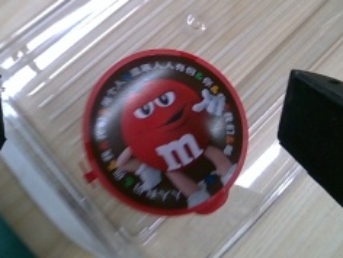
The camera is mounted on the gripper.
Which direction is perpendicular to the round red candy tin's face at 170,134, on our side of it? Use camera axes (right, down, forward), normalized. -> [0.15, -0.08, -0.98]
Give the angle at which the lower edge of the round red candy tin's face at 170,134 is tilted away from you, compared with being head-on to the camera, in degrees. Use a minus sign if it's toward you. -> -4
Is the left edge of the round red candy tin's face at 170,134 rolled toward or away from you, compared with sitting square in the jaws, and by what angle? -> 0°
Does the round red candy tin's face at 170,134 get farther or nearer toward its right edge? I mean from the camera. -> farther
